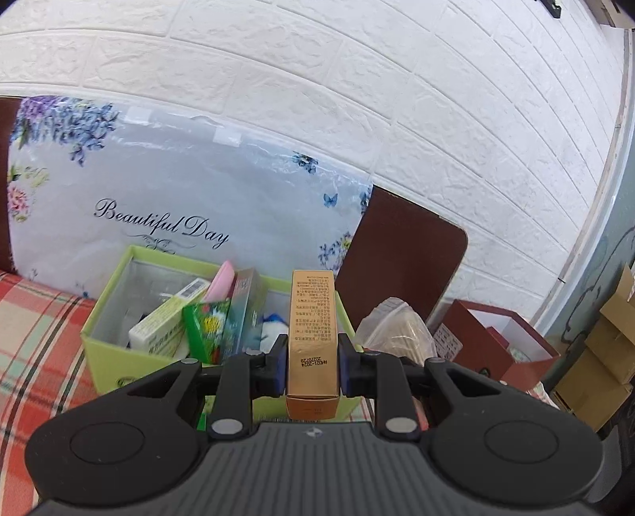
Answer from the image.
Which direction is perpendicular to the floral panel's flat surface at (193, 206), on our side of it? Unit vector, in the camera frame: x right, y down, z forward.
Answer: [0.25, 0.45, -0.86]
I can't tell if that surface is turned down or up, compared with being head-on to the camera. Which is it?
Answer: Down
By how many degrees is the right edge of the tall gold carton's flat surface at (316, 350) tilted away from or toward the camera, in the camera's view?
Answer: 1 deg away
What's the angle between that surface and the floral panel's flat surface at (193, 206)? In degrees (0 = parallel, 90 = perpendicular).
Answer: 79 deg
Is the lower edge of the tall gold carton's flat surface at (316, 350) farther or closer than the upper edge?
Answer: Closer
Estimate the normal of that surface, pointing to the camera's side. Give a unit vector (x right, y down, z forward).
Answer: [0.01, -0.78, -0.63]
